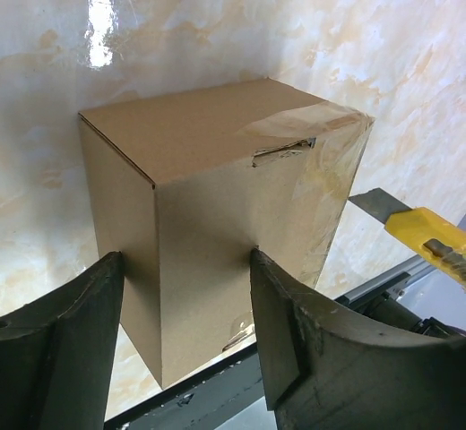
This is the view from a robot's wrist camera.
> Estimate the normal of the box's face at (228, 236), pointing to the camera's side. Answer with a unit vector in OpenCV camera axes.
(0.63, 0.51, -0.59)
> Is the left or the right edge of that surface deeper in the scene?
right
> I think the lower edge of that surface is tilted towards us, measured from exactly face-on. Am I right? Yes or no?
no
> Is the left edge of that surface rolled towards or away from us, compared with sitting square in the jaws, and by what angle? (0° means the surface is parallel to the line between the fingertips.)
34° towards
